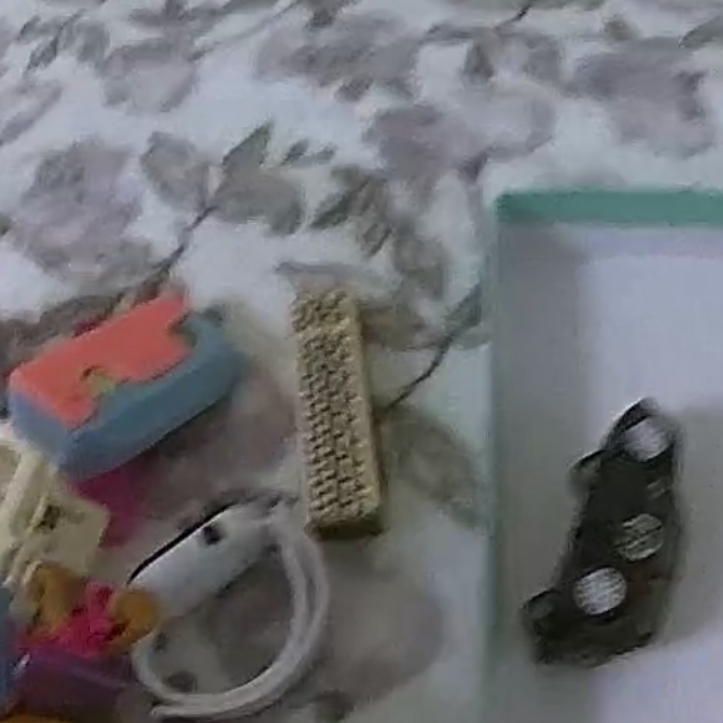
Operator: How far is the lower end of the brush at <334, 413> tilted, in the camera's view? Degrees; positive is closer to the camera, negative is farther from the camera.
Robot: 31
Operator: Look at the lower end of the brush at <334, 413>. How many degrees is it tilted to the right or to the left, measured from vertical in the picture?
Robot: to the right by 6 degrees
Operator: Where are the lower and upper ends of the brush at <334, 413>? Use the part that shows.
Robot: <348, 539> and <321, 288>
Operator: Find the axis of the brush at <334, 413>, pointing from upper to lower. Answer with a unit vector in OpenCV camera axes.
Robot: (0.11, 0.83, -0.55)
